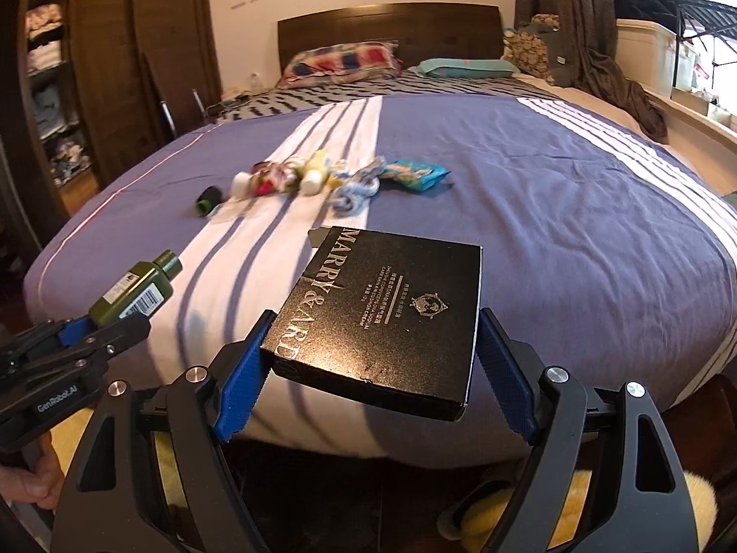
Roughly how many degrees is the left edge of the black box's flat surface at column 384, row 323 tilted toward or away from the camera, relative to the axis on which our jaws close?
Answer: away by 5 degrees
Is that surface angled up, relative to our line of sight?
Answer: yes
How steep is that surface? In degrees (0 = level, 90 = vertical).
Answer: 5 degrees
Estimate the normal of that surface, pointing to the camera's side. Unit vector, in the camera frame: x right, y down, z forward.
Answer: [-0.09, -0.68, -0.73]
